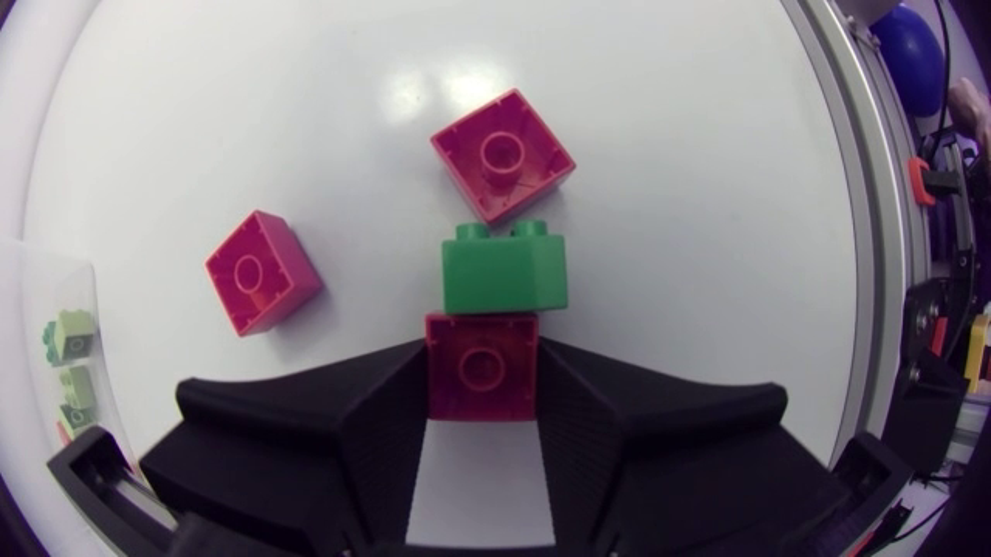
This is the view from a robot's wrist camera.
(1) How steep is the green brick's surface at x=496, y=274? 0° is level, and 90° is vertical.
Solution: 1 deg
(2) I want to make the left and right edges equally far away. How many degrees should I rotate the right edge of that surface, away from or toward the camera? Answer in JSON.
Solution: {"turn": "none", "degrees": 0}
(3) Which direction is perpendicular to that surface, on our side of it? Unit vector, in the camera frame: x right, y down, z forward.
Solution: (0.00, 0.02, -1.00)
